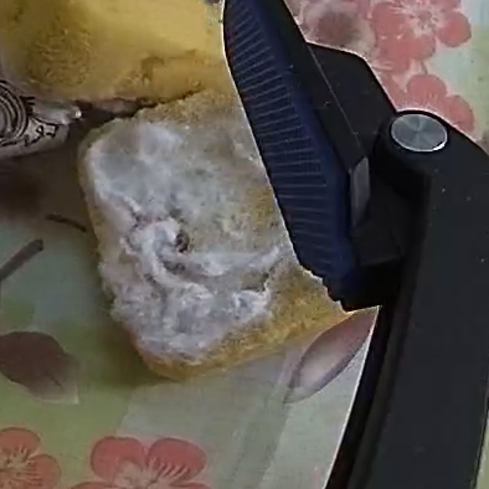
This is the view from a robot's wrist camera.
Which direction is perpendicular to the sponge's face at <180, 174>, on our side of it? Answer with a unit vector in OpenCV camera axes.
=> [0.13, -0.26, -0.96]
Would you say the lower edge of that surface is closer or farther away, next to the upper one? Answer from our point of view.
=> closer
